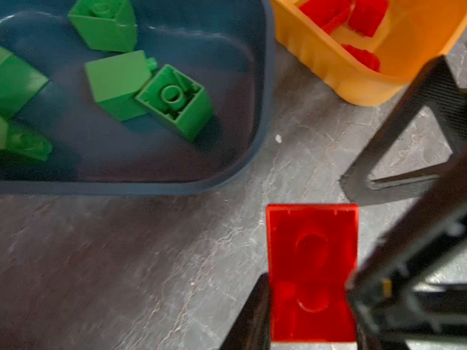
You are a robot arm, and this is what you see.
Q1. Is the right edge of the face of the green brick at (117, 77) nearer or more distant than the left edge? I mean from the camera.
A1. Nearer.

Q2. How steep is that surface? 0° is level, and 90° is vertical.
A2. 2°.

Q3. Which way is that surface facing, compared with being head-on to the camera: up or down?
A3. Up.

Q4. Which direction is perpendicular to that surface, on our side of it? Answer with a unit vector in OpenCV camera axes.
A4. [-0.10, -0.20, -0.98]

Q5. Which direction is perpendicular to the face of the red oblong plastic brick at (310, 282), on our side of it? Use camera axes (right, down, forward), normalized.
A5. [-0.32, 0.16, -0.93]

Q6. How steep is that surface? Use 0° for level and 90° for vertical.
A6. 22°.

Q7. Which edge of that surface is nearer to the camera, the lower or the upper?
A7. The upper edge.

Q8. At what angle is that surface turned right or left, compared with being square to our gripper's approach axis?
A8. Left by 2°.

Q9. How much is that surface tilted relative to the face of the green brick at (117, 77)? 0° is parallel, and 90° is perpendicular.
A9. 25°.

